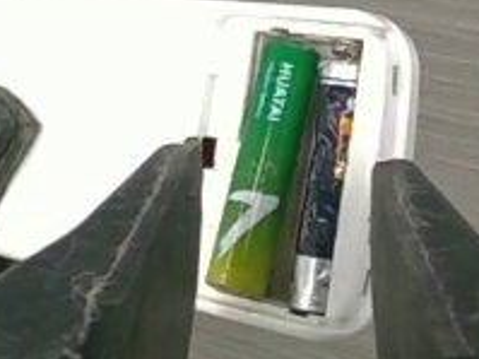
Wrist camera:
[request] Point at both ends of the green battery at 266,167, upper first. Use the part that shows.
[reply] 295,42 and 236,295
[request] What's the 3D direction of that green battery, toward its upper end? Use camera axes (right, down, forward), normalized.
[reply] x=0.23, y=-0.97, z=-0.03
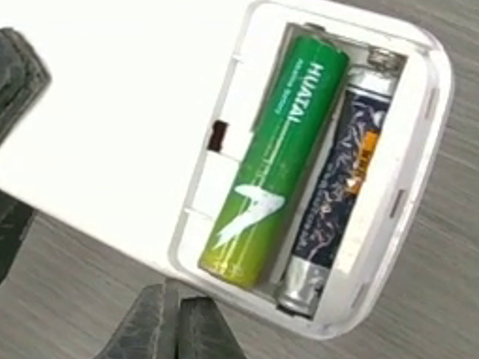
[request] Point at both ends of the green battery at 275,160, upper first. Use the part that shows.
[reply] 326,35 and 226,281
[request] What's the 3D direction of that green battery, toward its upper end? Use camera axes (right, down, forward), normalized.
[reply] x=0.37, y=-0.93, z=-0.09
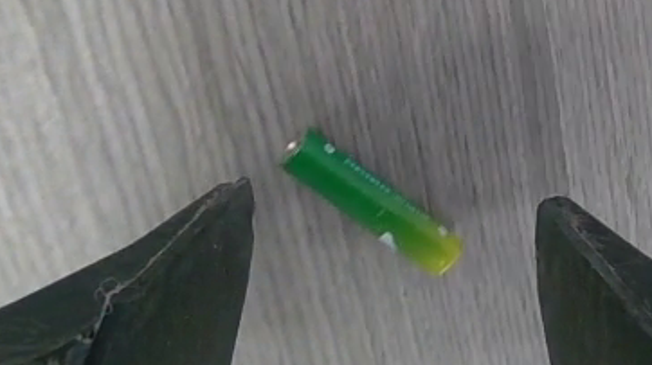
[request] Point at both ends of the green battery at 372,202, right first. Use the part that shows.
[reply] 454,263 and 290,142
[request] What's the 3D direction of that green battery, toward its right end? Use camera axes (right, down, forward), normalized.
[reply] x=0.79, y=0.58, z=0.18
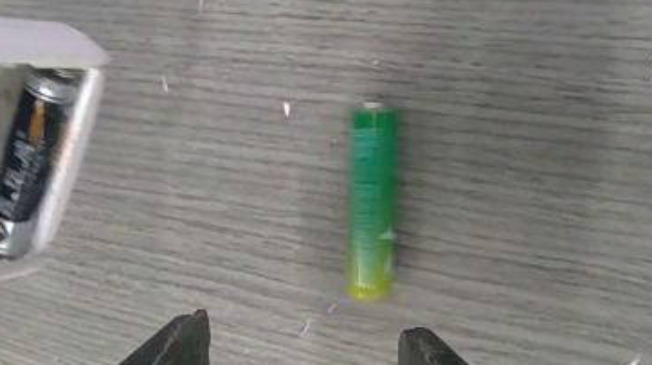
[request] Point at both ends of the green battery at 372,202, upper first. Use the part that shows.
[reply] 373,103 and 370,299
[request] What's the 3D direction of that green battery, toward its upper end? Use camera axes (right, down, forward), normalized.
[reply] x=-0.01, y=-0.97, z=-0.26
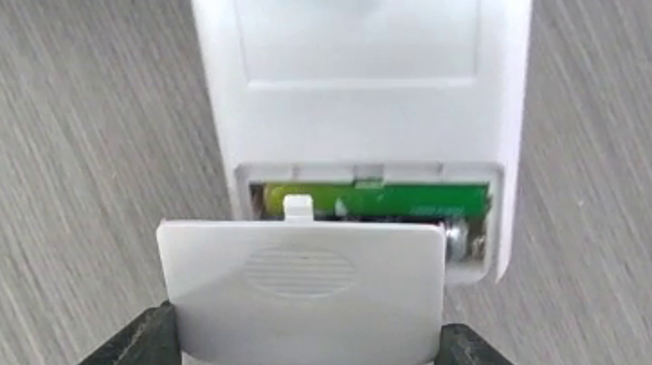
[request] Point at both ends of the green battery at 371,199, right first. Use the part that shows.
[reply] 489,206 and 254,192
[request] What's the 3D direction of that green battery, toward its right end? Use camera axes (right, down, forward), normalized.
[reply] x=1.00, y=0.06, z=-0.01
